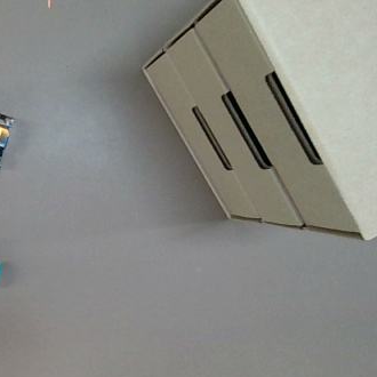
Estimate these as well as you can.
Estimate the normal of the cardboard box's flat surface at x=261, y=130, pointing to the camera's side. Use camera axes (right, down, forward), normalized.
[-0.79, 0.53, -0.29]
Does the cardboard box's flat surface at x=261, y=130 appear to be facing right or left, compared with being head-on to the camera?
left
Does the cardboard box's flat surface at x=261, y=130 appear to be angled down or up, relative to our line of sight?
down
